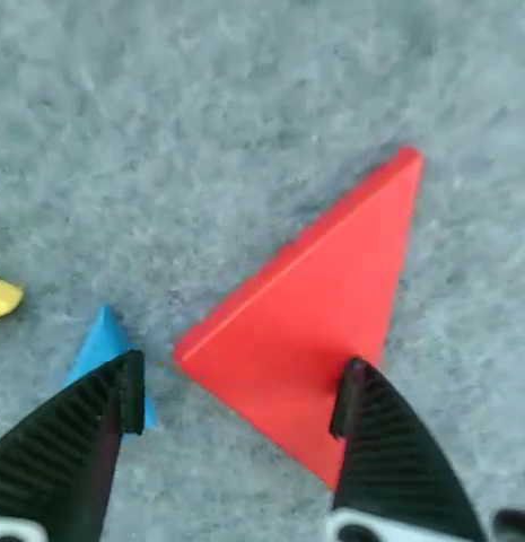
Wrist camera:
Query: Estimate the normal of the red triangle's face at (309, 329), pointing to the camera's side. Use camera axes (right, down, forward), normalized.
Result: x=0.20, y=0.46, z=-0.87
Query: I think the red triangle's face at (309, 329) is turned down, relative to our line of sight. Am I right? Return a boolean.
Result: True
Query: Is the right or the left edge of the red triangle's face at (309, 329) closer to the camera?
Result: Left
